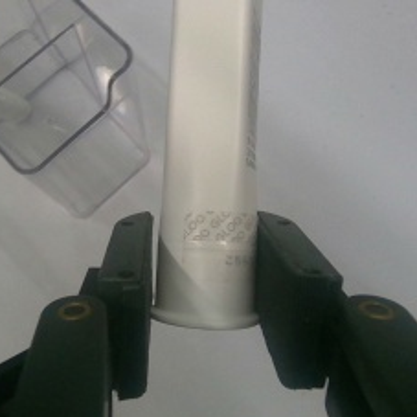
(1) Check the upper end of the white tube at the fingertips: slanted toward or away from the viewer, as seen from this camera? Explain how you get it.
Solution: Ends: upper (220, 0); lower (203, 328)
Axis, lower to upper (right, down, forward): [0.05, -1.00, 0.08]
Result: Away.
